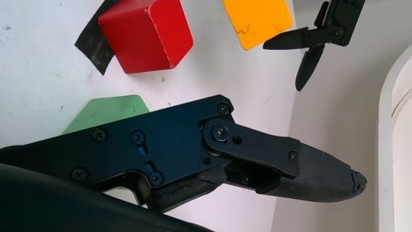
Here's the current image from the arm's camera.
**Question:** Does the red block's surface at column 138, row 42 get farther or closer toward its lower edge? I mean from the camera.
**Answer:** Farther.

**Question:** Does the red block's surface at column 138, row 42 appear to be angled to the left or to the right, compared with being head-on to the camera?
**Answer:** Left.

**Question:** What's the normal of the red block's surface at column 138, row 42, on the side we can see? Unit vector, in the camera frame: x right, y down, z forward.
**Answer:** (-0.43, 0.62, -0.66)

